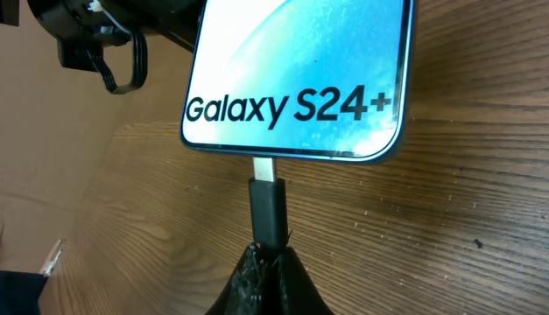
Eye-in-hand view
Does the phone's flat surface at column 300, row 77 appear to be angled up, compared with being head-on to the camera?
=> yes
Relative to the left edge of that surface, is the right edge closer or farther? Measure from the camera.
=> closer
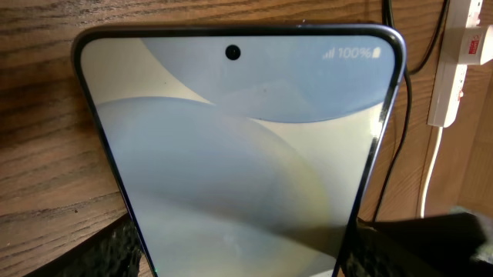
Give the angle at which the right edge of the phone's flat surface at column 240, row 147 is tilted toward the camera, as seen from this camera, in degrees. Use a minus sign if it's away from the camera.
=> 2
